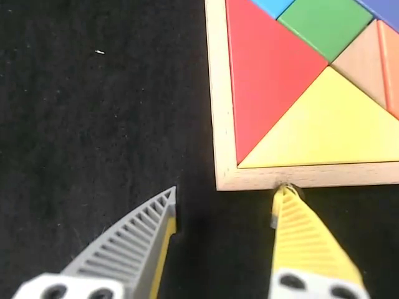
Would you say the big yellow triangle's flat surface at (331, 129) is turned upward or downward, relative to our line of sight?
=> upward
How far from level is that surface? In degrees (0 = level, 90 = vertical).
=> 1°
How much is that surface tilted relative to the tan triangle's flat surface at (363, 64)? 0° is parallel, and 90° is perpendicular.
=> 0°
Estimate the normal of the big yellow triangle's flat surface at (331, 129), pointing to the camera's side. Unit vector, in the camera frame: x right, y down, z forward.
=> x=0.00, y=-0.14, z=-0.99
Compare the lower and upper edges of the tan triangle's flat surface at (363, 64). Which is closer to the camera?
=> the lower edge
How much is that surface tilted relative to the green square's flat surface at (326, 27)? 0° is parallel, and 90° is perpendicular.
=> 1°
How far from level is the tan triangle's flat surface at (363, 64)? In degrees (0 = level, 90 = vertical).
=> 1°
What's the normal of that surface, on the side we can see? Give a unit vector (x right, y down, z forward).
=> x=0.01, y=-0.14, z=-0.99
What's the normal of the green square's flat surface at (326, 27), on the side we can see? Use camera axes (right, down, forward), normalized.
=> x=0.02, y=-0.14, z=-0.99
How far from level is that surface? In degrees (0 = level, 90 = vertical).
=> 1°
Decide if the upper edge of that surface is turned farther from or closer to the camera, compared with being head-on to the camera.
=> farther from the camera
